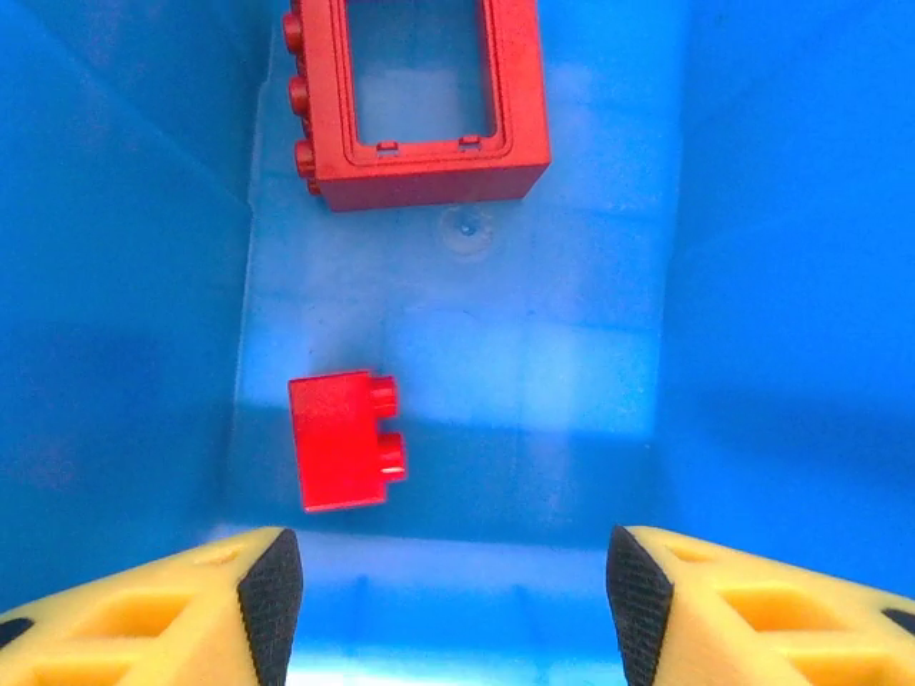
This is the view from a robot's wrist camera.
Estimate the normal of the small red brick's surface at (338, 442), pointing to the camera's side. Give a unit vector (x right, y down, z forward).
[0.14, -0.04, -0.99]

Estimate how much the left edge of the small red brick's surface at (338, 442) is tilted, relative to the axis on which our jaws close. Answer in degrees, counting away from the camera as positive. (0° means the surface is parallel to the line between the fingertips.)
-7

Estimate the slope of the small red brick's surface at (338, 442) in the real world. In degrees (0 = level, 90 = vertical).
4°

